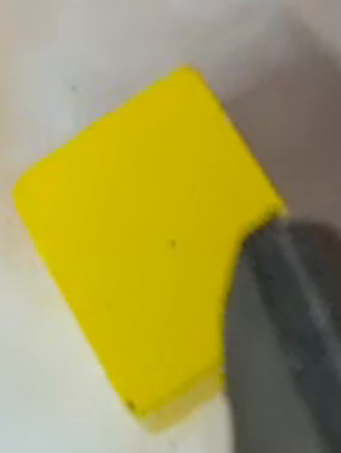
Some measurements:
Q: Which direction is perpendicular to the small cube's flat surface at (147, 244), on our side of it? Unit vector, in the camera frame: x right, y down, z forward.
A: [-0.05, -0.16, -0.99]
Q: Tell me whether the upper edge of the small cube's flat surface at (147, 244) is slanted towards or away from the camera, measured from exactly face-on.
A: away
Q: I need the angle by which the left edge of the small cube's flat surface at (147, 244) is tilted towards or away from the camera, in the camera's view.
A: away by 4°
